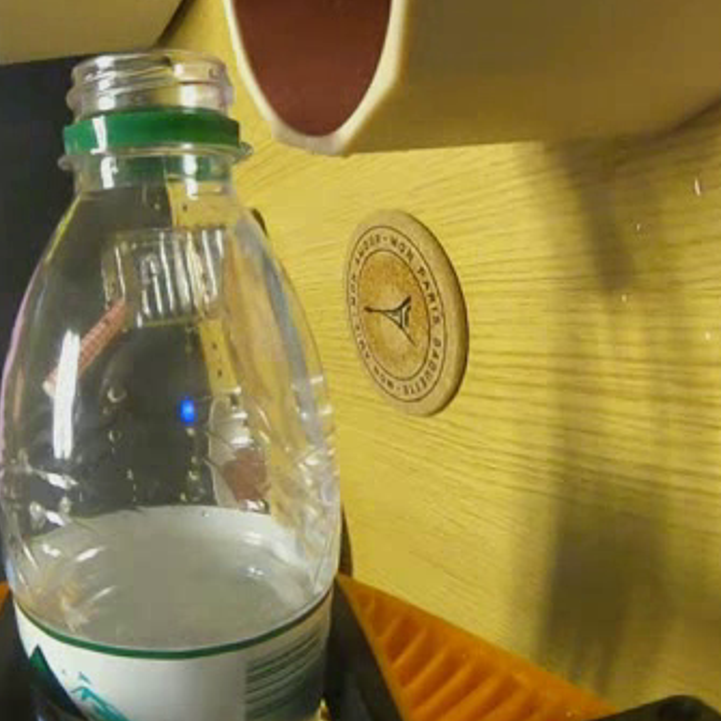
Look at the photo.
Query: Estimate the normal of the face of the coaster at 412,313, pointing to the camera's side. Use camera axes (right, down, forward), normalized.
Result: x=-0.88, y=0.11, z=-0.45
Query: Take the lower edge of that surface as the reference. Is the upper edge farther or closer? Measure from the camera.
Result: Closer.
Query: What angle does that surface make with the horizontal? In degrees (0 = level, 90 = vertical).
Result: 3 deg.
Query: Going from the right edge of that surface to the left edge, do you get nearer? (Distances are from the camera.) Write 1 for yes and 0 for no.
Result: 0
